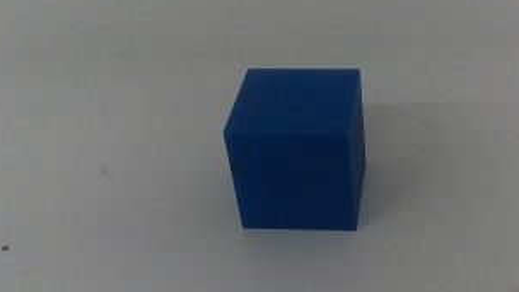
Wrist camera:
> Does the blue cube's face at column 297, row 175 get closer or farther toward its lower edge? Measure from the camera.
farther
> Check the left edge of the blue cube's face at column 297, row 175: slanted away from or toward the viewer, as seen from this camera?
away from the viewer
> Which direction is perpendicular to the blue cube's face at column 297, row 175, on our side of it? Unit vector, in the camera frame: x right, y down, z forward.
x=-0.17, y=0.57, z=-0.80
